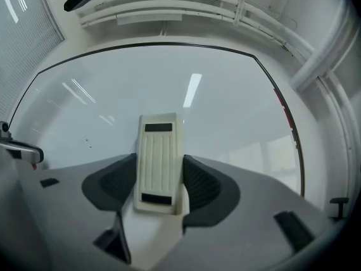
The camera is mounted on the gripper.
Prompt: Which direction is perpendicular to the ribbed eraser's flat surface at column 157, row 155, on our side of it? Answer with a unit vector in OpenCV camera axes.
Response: [0.08, -0.22, -0.97]

